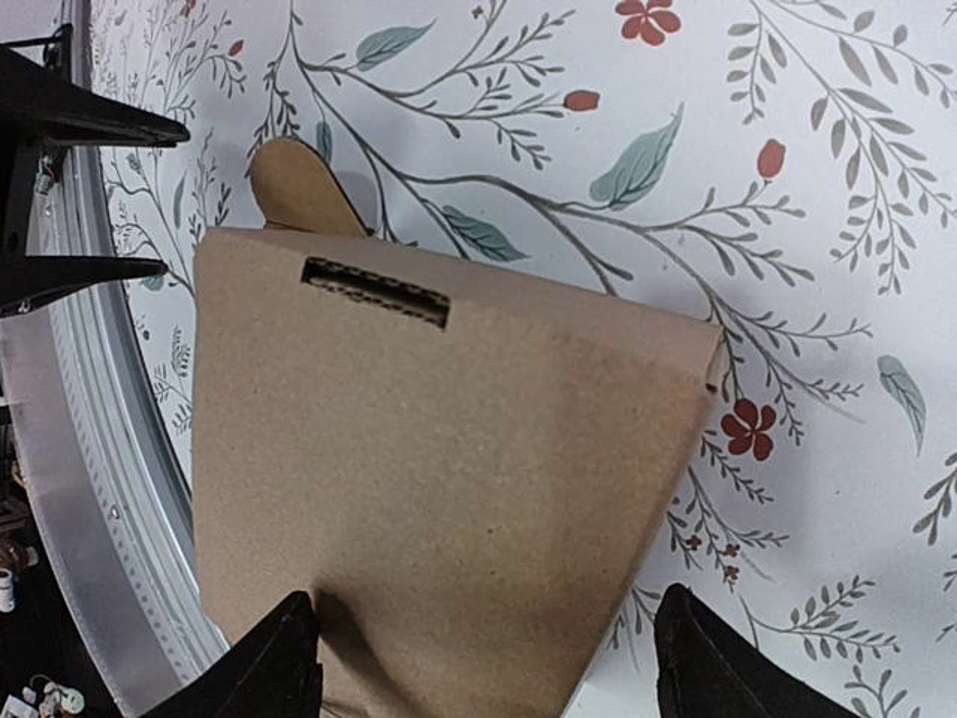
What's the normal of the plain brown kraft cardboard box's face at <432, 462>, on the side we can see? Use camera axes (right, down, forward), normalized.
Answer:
x=-0.48, y=0.11, z=-0.87
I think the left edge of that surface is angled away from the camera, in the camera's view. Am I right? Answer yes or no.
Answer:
yes
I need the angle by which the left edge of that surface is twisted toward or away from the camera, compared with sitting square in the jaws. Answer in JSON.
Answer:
{"direction": "away", "degrees": 28}
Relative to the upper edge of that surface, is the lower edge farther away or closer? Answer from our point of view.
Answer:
farther away
